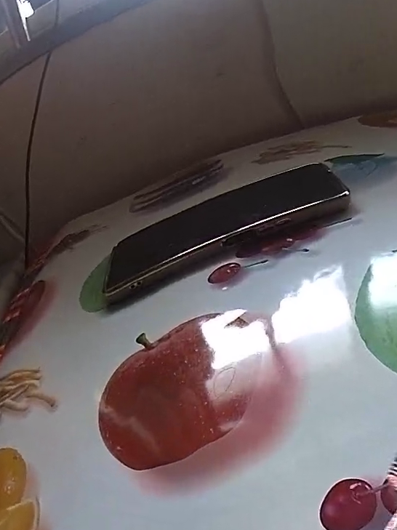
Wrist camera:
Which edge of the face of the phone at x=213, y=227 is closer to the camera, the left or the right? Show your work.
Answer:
Normal (right, down, forward): (-0.39, -0.79, -0.48)
Result: the right edge
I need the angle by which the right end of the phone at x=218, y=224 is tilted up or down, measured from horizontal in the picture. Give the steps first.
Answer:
Ends: right x=344, y=178; left x=99, y=285
Result: 23° up
